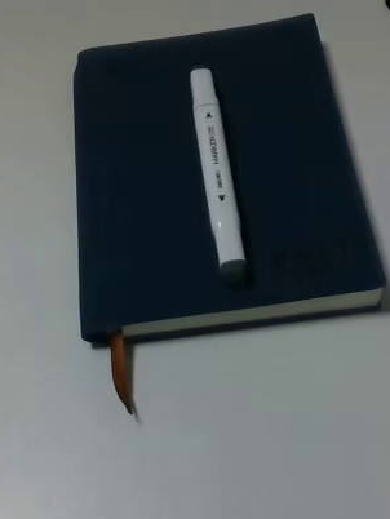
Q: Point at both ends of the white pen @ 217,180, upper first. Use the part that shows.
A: 200,68 and 234,285
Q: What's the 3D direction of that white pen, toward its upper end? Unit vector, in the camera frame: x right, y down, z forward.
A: [-0.10, -0.78, 0.61]
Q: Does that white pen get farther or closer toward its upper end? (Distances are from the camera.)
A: Farther
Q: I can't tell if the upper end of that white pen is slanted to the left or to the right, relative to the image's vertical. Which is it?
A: Left
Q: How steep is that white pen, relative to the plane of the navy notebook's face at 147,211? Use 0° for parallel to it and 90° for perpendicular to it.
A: 1 degree
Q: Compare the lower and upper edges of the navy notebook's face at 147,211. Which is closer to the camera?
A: Lower
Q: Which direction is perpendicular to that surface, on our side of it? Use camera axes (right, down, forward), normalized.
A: [-0.09, -0.59, -0.80]
